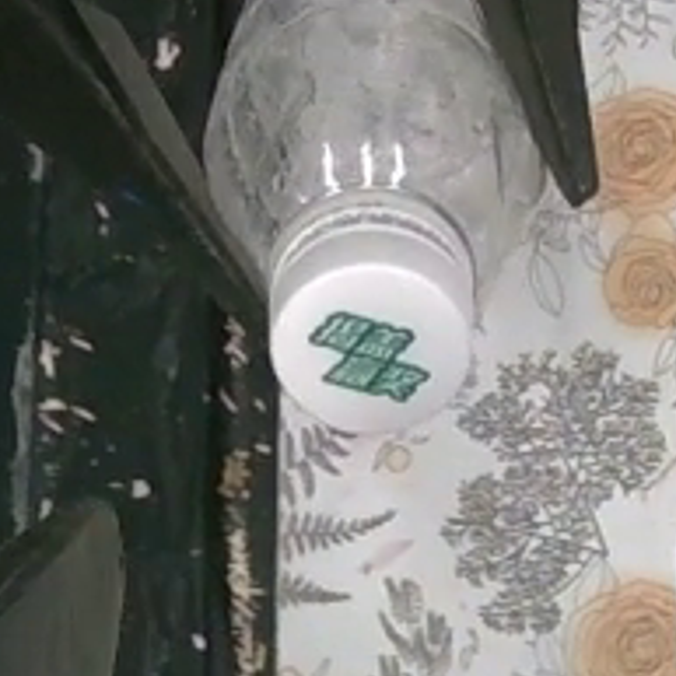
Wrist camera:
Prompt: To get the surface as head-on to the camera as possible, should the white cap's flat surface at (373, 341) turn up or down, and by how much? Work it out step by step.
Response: Normal (right, down, forward): x=-0.03, y=0.48, z=-0.88
Result: turn it up by 29 degrees

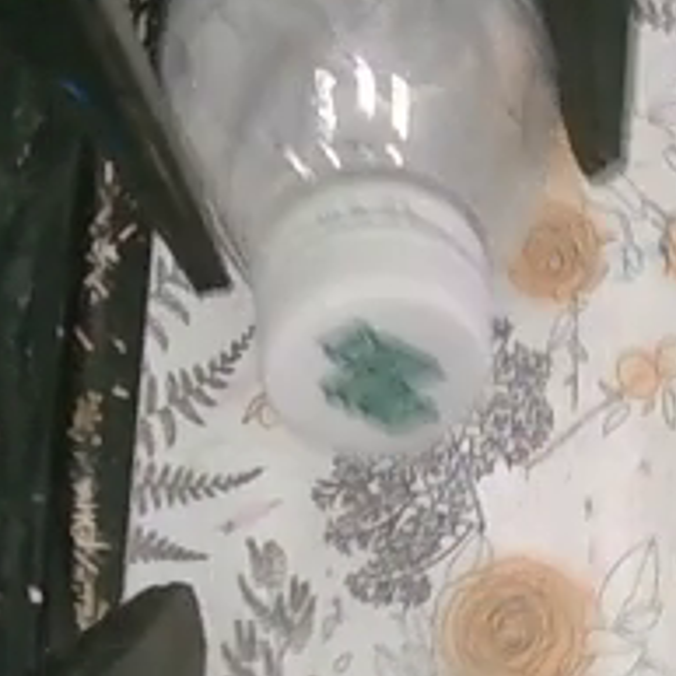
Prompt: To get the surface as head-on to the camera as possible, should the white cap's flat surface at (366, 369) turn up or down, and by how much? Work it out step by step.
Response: Normal (right, down, forward): x=0.00, y=0.60, z=-0.80
Result: turn it up by 38 degrees

